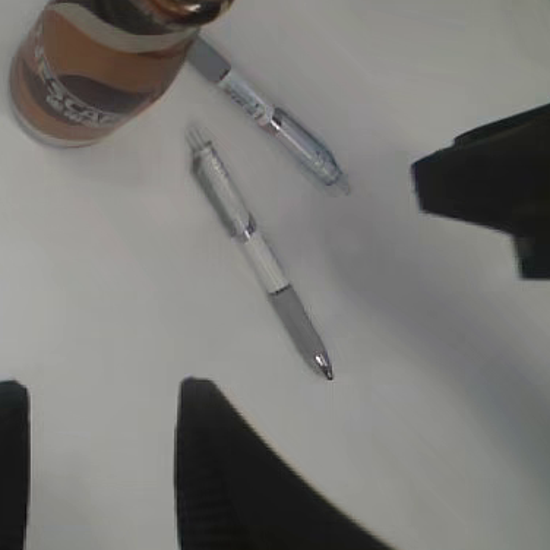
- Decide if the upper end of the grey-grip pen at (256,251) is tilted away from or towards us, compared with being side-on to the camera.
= towards
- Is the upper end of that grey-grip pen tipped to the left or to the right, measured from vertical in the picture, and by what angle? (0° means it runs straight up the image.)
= 30 degrees left
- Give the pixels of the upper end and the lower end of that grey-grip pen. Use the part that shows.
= (186,129) and (330,380)
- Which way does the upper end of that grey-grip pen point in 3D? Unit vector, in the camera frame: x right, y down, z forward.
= [-0.47, -0.85, -0.23]
